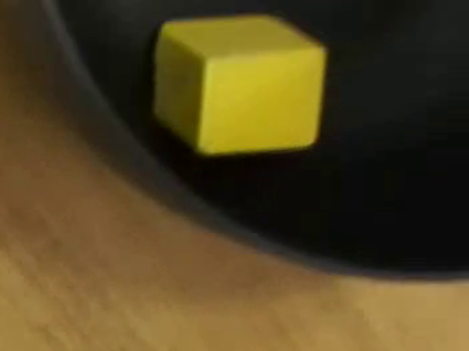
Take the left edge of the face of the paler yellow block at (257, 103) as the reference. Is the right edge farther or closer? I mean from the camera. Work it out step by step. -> Normal (right, down, forward): x=0.54, y=0.02, z=-0.84
Result: farther
